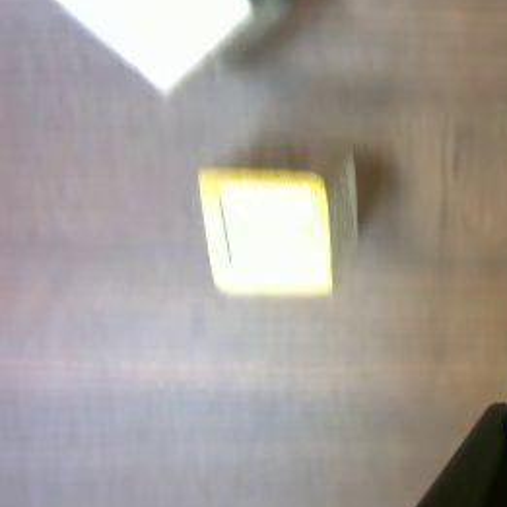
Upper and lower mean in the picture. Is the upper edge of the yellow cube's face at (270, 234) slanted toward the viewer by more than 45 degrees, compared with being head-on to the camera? no
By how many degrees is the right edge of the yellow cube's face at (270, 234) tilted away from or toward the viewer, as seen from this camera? toward the viewer by 21 degrees
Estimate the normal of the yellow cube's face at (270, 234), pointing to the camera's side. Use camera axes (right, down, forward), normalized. x=-0.33, y=0.44, z=-0.83
